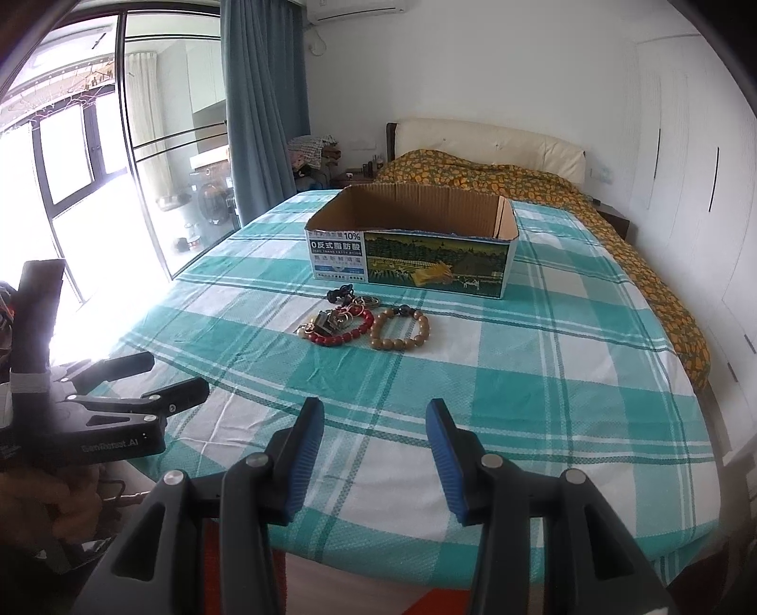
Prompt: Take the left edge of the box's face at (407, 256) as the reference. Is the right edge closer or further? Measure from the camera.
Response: Closer.

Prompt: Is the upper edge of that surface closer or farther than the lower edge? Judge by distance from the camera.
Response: Closer.

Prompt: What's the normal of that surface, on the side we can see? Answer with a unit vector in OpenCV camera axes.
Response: x=-0.25, y=0.61, z=-0.75

